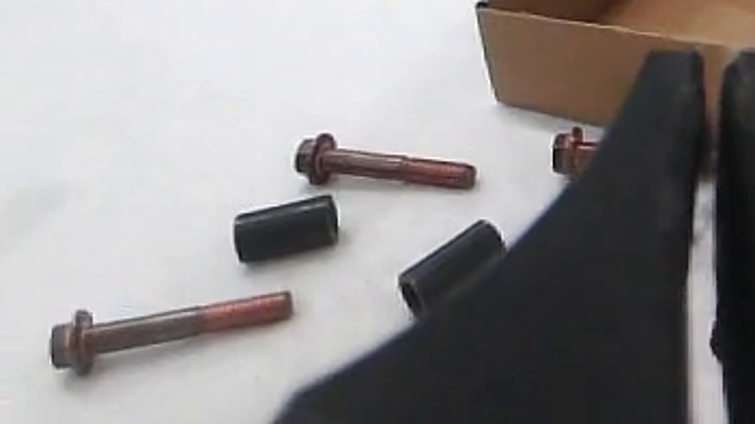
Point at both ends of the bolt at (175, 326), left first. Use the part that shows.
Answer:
(50, 349) and (291, 304)
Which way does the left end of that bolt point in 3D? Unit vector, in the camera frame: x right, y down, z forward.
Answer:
x=-0.99, y=0.13, z=0.11
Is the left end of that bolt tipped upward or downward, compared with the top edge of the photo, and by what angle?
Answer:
downward by 10°
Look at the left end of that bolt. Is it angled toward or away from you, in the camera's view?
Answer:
away from me
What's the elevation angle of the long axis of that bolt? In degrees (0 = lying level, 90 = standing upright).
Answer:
4°
